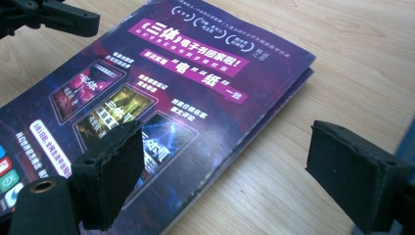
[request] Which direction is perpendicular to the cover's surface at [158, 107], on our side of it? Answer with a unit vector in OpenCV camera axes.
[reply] x=-0.12, y=-0.48, z=-0.87
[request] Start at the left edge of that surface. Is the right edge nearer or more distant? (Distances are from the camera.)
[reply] nearer
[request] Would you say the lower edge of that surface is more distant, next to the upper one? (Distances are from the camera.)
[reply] no
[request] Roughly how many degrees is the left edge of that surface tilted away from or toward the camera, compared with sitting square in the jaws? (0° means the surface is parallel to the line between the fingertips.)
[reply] away by 8°
